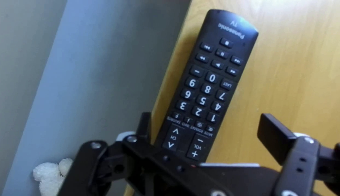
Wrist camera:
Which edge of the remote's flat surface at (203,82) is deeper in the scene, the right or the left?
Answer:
The right edge
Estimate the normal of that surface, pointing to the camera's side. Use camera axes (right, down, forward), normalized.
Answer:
[0.11, 0.06, -0.99]
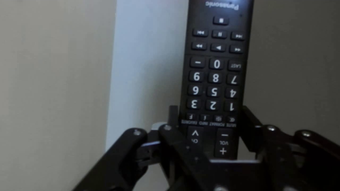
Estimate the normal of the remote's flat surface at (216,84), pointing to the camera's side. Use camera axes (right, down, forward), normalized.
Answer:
[-0.02, -0.03, -1.00]
